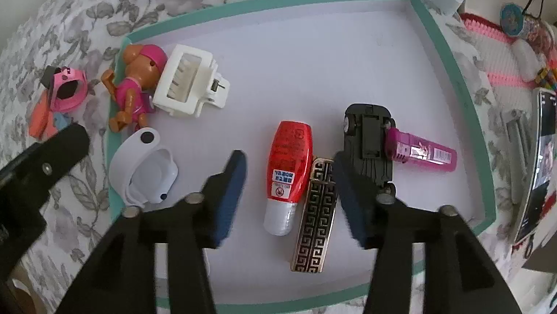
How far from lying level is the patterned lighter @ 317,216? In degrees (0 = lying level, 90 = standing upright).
1°

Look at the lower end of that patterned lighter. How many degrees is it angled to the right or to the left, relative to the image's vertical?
9° to the left

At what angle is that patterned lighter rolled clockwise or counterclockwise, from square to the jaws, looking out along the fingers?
10° clockwise

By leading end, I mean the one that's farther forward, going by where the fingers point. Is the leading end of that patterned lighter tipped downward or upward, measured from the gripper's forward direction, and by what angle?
55° upward

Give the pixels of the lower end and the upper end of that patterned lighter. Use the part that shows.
307,273 and 325,158

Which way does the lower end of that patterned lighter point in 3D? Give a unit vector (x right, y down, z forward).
(-0.16, 0.98, -0.08)

